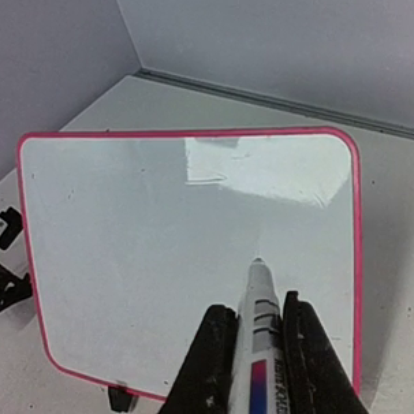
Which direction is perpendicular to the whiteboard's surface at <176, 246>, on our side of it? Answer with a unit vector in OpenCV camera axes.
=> x=-0.40, y=0.24, z=-0.89
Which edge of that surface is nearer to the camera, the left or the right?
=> right
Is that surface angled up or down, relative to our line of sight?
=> down
